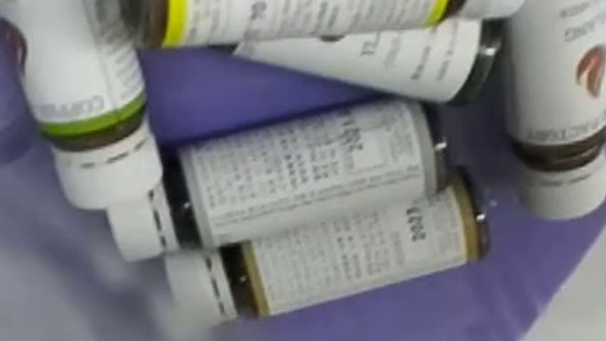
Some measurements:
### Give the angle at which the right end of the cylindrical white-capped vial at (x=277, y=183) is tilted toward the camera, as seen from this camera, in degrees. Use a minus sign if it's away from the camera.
0

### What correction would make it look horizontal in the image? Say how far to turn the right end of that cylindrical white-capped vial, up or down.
turn it down by 16 degrees

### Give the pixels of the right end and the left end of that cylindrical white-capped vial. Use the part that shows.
(x=445, y=135) and (x=111, y=230)

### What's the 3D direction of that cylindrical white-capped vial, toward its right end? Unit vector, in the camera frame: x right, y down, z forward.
x=0.96, y=-0.27, z=0.02

